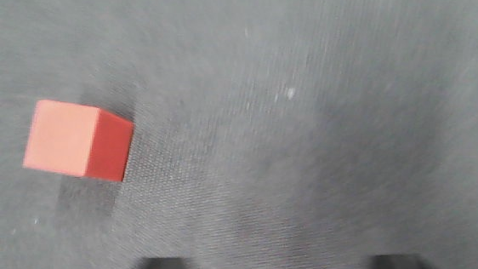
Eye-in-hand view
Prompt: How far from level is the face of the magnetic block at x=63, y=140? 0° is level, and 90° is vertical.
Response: 2 deg

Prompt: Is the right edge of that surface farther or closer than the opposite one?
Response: Closer

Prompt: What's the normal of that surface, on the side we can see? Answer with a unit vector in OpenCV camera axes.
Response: x=-0.25, y=-0.19, z=-0.95

